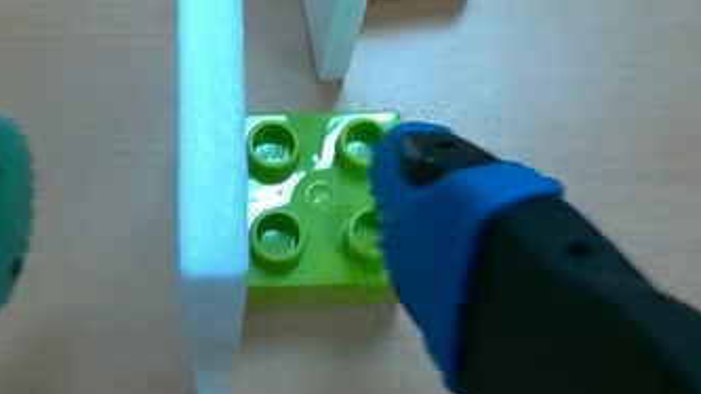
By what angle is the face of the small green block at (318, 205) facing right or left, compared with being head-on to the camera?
5 degrees right.
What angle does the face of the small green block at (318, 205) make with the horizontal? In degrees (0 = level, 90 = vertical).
1 degree.
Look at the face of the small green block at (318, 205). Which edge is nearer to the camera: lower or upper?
The lower edge.
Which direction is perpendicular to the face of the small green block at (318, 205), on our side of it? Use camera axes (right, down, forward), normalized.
x=0.11, y=-0.29, z=-0.95
